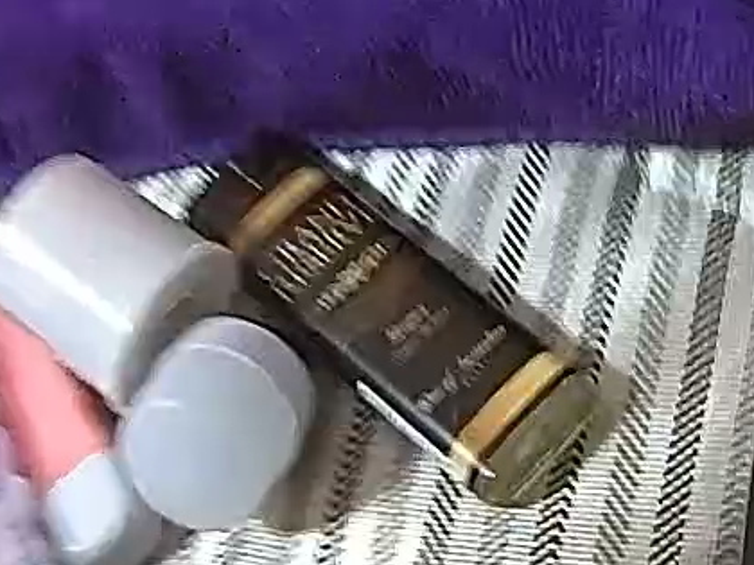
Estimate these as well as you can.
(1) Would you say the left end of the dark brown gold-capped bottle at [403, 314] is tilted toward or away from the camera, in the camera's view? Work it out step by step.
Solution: Ends: left [233, 154]; right [579, 469]
Axis, right to left (right, down, forward): (-0.60, -0.53, 0.59)
Result: Away.
